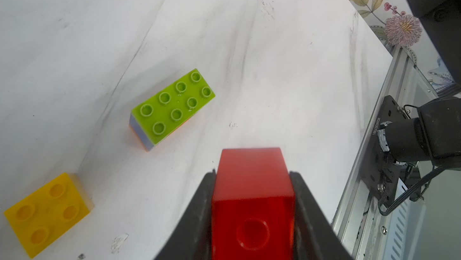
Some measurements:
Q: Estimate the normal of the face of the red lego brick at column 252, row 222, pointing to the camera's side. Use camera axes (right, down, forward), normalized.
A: (0.06, 0.14, -0.99)
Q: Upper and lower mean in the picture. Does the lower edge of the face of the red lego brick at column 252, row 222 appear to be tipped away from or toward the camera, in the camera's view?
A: Away
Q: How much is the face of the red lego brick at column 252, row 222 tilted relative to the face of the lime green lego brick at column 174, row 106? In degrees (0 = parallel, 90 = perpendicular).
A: 27°
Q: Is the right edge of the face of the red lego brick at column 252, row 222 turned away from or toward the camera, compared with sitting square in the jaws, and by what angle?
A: 9° away
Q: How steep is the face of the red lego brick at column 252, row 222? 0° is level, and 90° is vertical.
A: 27°
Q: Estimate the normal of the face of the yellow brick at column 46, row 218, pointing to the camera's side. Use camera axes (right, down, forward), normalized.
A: (0.46, -0.18, -0.87)
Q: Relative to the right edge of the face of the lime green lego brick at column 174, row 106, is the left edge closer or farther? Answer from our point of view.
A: Closer
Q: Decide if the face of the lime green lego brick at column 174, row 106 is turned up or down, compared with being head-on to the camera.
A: Up
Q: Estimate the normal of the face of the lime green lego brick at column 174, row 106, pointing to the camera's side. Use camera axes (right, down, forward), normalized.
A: (0.39, -0.18, -0.90)
